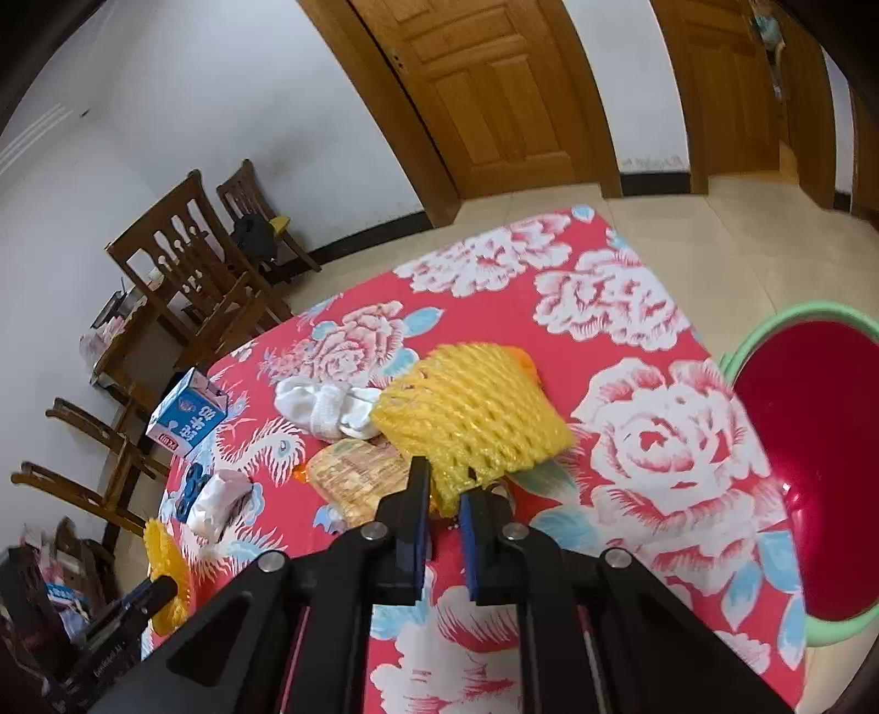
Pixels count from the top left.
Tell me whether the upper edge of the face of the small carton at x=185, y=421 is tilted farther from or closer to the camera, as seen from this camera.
closer to the camera
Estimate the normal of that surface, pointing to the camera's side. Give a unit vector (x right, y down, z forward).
(0.39, 0.53, -0.75)
